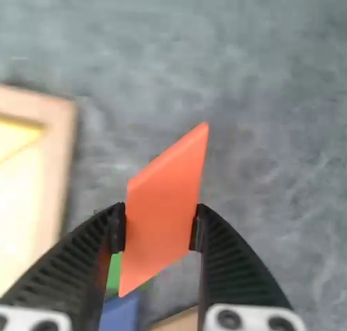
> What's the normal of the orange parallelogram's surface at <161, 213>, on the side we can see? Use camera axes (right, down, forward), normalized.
x=0.04, y=0.38, z=-0.92
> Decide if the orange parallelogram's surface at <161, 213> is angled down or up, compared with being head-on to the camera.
Down.
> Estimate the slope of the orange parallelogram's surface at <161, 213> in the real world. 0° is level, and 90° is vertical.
8°.
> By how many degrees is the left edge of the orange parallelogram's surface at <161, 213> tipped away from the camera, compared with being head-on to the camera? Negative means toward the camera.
0
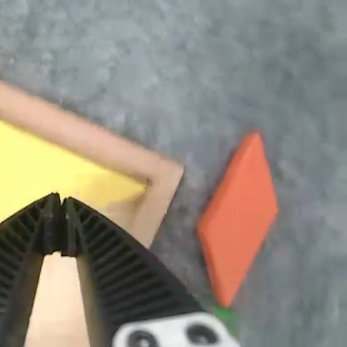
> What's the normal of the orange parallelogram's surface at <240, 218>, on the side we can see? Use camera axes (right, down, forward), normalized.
x=0.37, y=0.10, z=-0.92
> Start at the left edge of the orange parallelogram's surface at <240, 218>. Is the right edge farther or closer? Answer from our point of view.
Farther.
